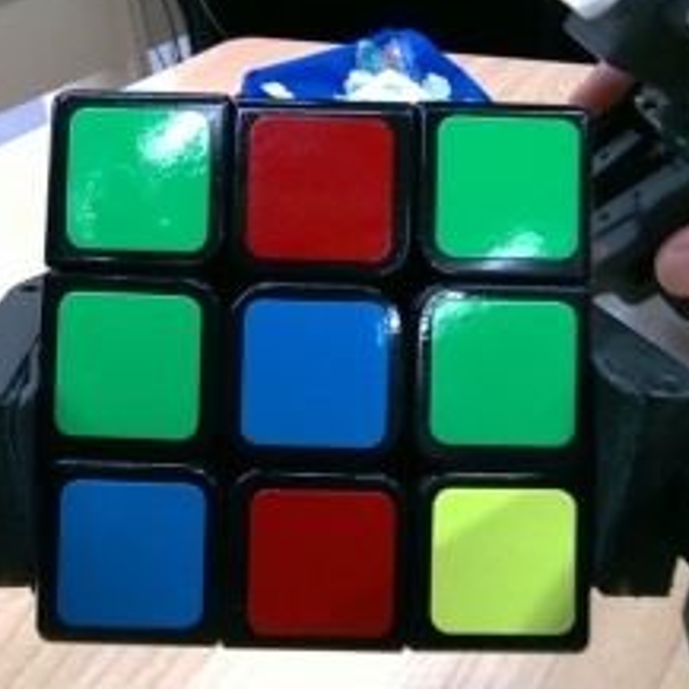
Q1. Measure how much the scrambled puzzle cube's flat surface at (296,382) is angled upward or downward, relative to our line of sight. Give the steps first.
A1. Normal (right, down, forward): (0.16, -0.06, -0.99)
Result: 0 degrees.

